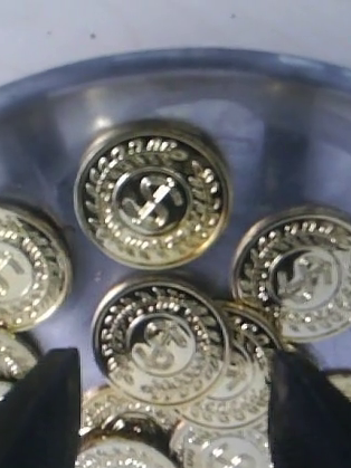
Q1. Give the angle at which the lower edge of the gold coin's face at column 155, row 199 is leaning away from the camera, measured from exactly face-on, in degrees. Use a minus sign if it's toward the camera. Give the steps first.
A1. Normal (right, down, forward): (0.01, 0.41, -0.91)
Result: 20

